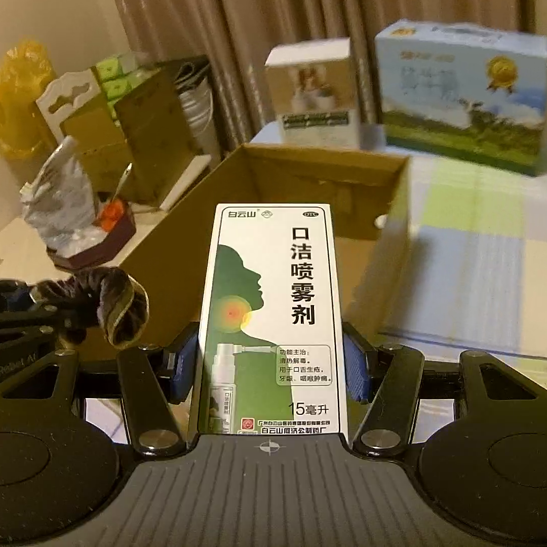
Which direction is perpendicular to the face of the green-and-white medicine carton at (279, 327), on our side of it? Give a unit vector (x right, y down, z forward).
[-0.03, -0.56, -0.83]
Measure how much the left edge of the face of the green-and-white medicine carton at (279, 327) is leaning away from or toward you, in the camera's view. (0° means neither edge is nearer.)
1 degree away from me
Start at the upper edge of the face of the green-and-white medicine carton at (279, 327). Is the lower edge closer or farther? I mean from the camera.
Closer
